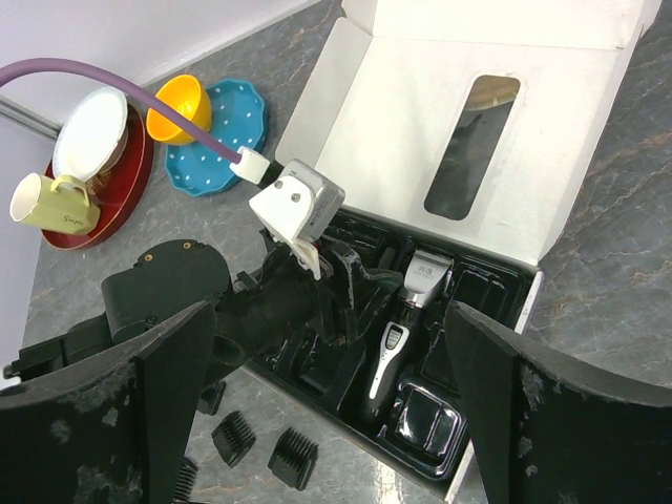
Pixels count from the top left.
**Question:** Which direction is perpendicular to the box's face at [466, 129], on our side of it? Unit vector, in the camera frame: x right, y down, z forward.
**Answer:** x=-0.45, y=-0.24, z=-0.86

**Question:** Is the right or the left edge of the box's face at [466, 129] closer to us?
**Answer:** right

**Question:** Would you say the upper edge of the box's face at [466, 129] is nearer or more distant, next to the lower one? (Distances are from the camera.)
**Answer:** more distant

